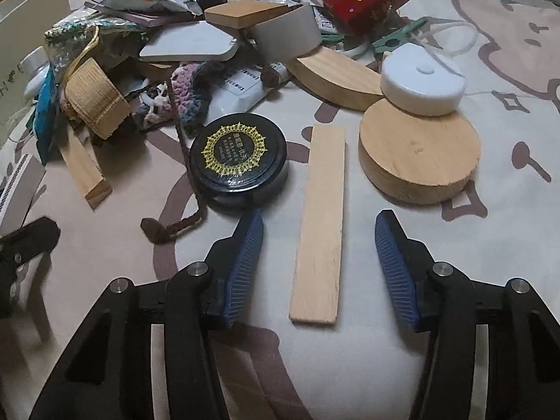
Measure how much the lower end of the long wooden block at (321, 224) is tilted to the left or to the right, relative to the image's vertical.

4 deg to the left

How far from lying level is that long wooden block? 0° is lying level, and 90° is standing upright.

2 deg

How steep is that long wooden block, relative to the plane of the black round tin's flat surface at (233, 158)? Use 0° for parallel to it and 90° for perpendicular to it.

2 deg

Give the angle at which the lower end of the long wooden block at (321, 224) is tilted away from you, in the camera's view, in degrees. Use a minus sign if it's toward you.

-28

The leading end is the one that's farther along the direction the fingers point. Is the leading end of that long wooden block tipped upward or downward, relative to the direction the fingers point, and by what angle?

35 deg upward

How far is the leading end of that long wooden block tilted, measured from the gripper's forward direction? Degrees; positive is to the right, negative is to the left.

5

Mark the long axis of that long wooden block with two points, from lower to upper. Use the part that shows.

(313, 323) and (328, 124)

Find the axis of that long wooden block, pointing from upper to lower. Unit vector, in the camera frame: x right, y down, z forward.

(-0.15, 0.89, -0.44)

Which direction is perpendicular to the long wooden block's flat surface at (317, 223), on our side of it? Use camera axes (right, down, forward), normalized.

(-0.14, -0.46, -0.88)

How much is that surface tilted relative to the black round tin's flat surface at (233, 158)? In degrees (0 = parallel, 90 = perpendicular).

5 deg

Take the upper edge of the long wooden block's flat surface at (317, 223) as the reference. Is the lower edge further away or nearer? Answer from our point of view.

nearer

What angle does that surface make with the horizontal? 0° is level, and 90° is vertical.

3 deg

